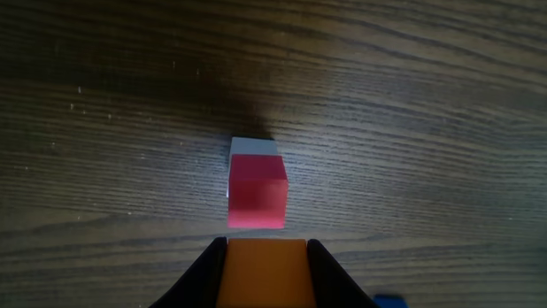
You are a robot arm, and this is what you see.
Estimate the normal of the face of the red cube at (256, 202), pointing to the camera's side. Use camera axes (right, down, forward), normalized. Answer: [0.10, 0.31, -0.95]
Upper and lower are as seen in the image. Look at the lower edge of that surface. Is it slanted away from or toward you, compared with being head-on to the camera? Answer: Away
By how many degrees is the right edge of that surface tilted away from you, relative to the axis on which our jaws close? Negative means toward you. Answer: 7
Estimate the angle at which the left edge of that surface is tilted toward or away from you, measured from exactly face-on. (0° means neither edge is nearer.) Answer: 3 degrees toward
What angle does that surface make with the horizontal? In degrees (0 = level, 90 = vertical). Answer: 4 degrees
